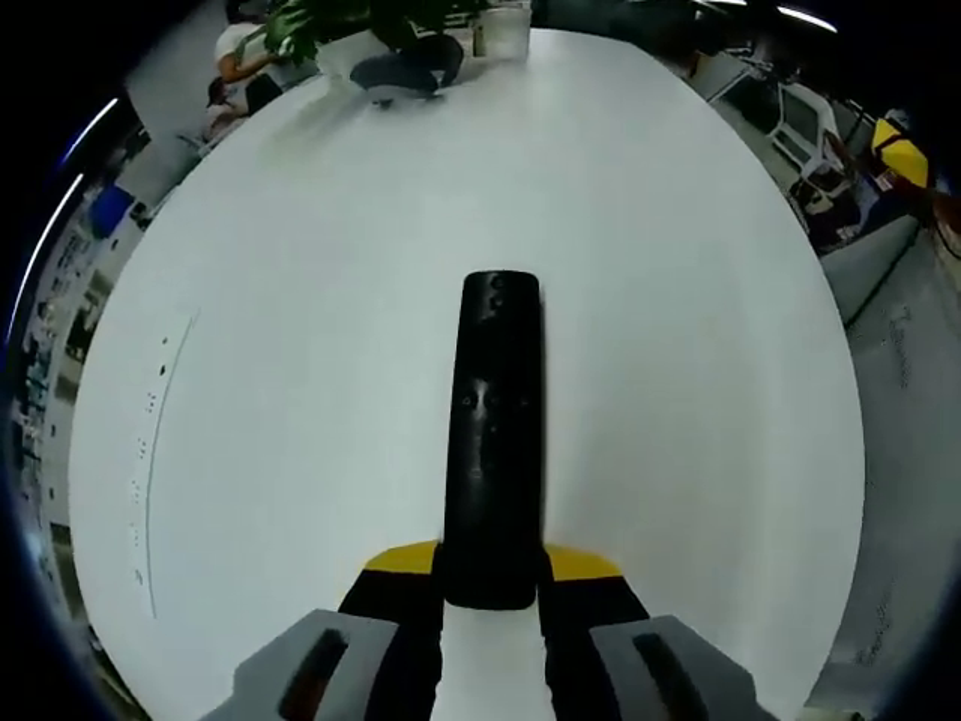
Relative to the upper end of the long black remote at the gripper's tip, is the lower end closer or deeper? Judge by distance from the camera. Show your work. Ends: lower (489, 609); upper (501, 270)
Axis, upper to lower (right, down, forward): [-0.05, 0.92, -0.38]
Result: closer
